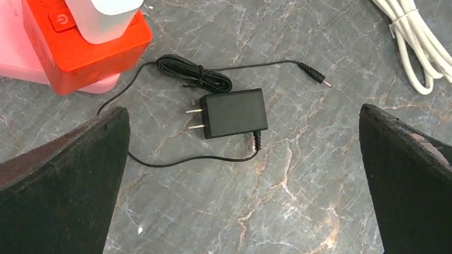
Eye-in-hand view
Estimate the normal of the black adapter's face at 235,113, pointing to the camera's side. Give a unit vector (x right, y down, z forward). [0.25, -0.05, -0.97]
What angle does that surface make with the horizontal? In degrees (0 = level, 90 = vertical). 1 deg.
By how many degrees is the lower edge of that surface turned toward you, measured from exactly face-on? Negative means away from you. 5
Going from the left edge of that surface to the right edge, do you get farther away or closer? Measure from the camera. Farther away.
